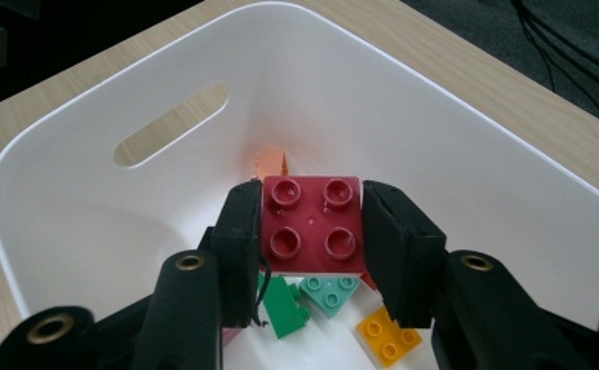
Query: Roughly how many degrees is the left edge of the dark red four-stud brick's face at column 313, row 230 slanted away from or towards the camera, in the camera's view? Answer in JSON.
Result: {"direction": "towards", "degrees": 2}
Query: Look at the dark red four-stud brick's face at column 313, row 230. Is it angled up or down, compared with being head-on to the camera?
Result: up
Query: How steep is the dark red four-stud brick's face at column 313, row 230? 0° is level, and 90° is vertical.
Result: 9 deg
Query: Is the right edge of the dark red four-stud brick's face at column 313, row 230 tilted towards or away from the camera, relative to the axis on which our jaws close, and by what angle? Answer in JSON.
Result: {"direction": "towards", "degrees": 4}
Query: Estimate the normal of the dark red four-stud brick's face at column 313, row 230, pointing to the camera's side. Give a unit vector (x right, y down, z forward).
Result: (-0.01, -0.34, -0.94)
